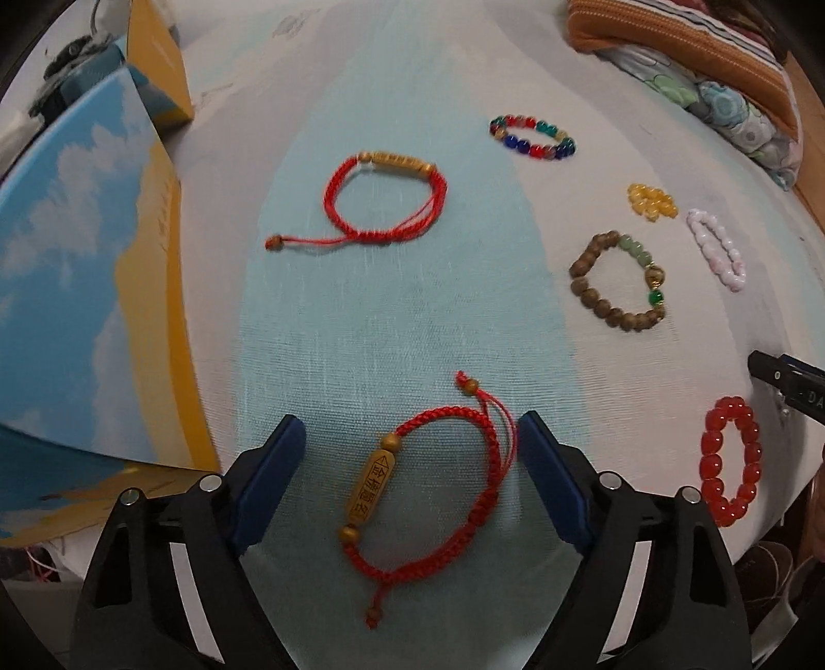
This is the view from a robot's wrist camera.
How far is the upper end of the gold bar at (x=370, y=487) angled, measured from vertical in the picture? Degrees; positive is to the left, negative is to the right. -25
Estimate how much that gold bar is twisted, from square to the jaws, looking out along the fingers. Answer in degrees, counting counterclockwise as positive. -28
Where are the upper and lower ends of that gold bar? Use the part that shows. (x=386, y=450) and (x=352, y=525)
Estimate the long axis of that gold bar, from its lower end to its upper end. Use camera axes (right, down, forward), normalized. x=0.39, y=-0.85, z=0.36
